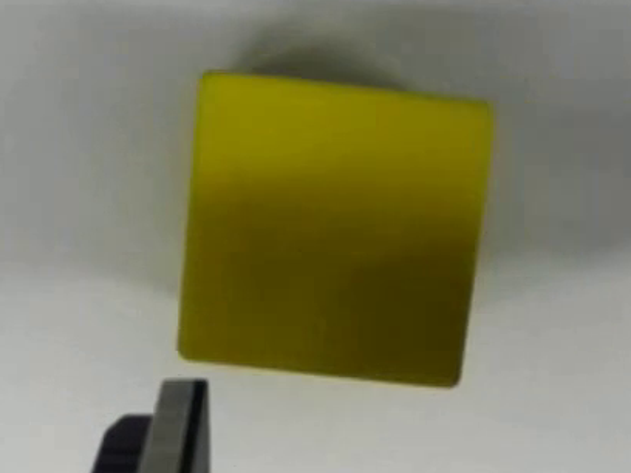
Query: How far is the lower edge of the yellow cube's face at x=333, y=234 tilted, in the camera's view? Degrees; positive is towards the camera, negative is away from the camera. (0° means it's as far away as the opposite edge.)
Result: -8
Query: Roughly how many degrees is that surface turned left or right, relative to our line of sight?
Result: Right by 4 degrees
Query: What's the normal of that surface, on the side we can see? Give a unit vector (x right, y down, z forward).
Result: [0.05, 0.13, -0.99]
